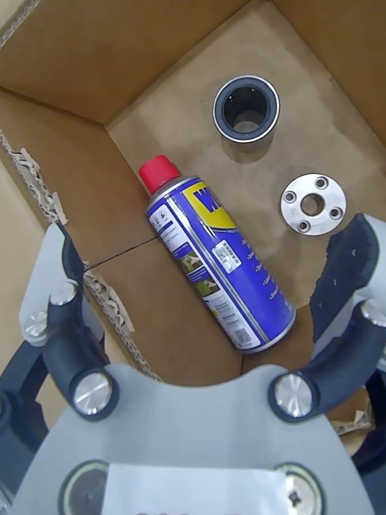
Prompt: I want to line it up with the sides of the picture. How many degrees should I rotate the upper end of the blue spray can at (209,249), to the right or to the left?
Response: Turn it 36 deg right

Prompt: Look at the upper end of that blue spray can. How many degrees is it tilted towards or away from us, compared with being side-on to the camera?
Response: 4 deg towards

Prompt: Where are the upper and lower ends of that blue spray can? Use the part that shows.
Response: (147,162) and (275,343)

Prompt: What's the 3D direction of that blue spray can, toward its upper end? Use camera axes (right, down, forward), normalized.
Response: (-0.58, -0.81, -0.05)

